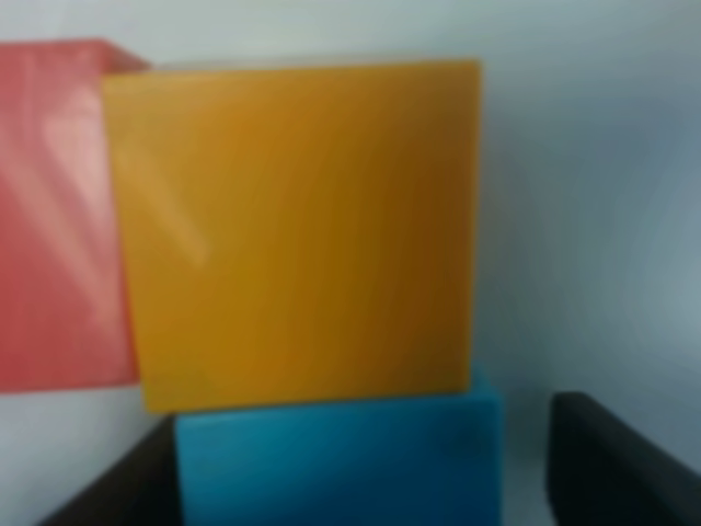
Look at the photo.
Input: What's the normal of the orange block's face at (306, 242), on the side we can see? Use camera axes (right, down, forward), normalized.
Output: [0.07, 0.17, -0.98]
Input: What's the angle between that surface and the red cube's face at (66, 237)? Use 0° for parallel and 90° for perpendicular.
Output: 3 deg
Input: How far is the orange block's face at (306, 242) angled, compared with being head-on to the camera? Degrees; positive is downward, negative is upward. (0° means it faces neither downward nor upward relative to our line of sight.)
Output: 8
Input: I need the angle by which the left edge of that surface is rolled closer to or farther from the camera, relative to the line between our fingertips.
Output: Closer by 3 deg
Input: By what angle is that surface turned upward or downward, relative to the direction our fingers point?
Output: Up by 12 deg
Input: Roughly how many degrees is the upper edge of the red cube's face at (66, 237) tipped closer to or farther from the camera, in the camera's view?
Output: Closer by 6 deg
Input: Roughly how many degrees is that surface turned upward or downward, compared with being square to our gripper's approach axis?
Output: Up by 15 deg
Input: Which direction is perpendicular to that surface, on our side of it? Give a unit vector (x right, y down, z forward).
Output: [0.10, 0.13, -0.99]
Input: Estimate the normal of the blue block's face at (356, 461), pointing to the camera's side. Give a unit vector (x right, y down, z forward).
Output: [0.05, 0.16, -0.99]
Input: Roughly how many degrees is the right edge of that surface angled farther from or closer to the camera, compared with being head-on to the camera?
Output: Farther by 4 deg
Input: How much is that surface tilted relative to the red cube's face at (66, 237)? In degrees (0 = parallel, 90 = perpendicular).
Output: 3 deg
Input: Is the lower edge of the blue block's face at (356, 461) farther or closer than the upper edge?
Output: Farther
